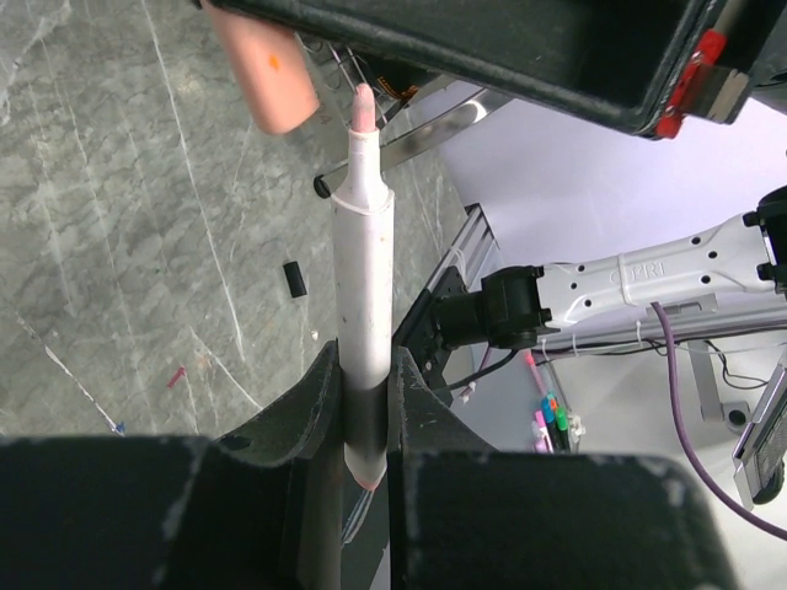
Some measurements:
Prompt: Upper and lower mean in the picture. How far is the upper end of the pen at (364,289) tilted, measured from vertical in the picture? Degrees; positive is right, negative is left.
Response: 0

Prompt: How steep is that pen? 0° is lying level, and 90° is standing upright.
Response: 30°.

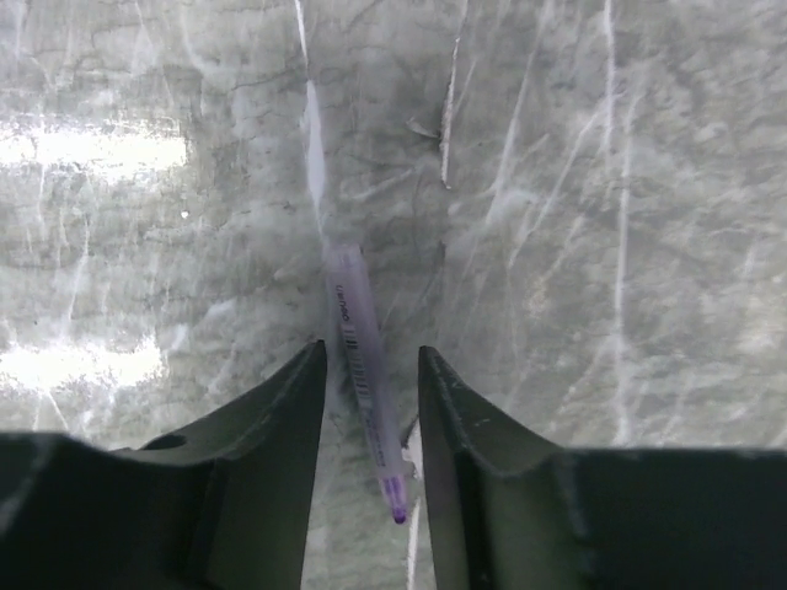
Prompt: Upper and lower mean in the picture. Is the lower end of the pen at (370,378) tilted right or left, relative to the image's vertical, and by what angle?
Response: 12° right.

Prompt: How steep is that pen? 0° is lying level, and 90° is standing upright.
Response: 2°.

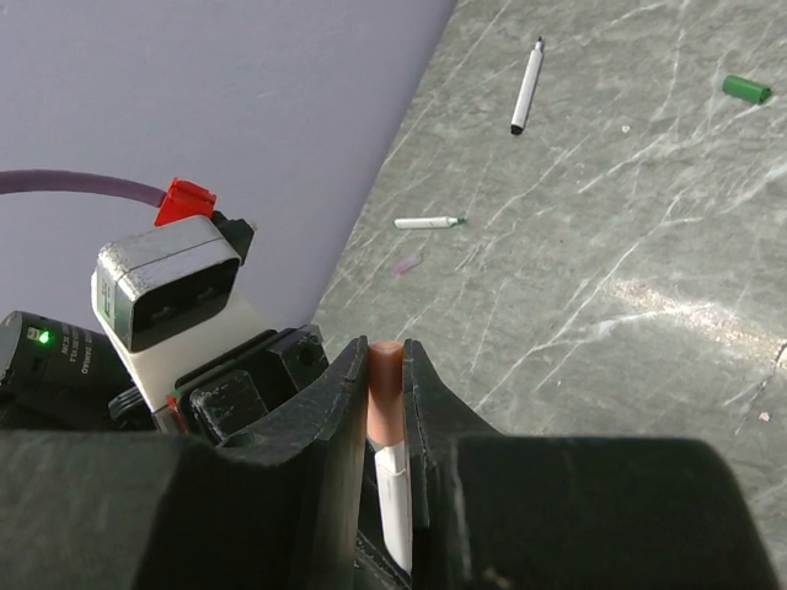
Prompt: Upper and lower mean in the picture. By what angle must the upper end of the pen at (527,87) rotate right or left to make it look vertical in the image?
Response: Turn it 15° left.

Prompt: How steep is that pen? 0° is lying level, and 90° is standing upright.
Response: 4°.

